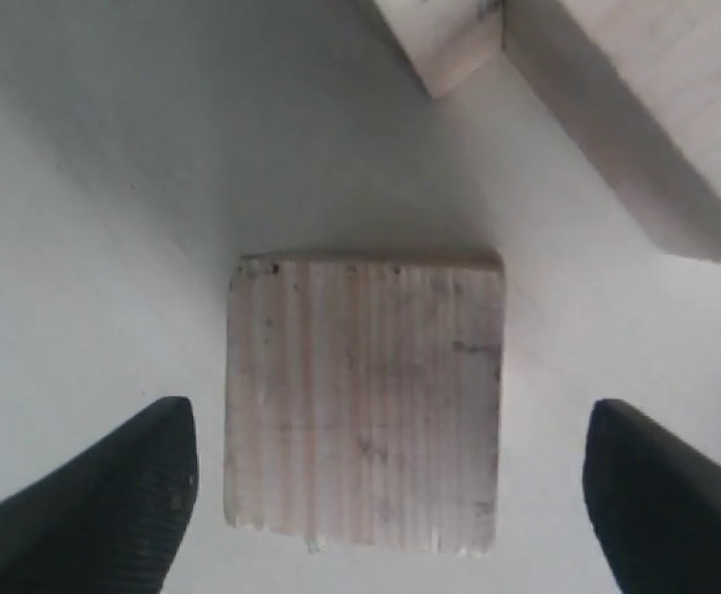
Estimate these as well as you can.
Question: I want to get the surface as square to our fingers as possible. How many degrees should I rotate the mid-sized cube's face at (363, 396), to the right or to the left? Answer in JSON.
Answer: {"turn": "right", "degrees": 12}

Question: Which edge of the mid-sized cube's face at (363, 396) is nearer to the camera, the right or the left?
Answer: the right edge

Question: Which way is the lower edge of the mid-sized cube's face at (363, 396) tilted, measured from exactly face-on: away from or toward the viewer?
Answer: away

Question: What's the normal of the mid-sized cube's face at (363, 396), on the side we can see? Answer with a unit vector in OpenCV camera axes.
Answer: (-0.22, 0.10, -0.97)

